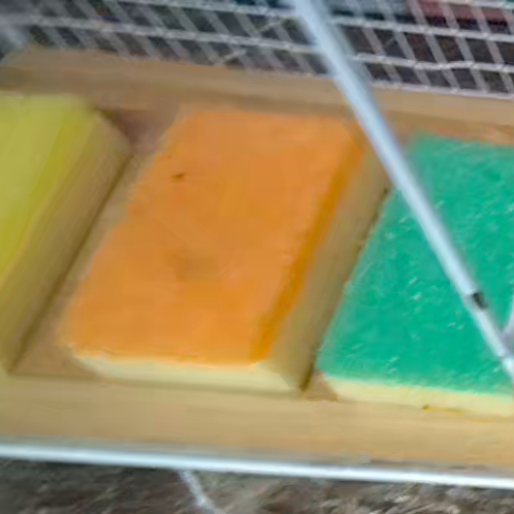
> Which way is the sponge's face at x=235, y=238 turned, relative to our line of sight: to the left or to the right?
Left
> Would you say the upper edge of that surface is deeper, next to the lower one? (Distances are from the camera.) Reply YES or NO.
YES
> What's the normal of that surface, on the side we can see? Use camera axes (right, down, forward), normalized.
(-0.52, -0.66, -0.55)
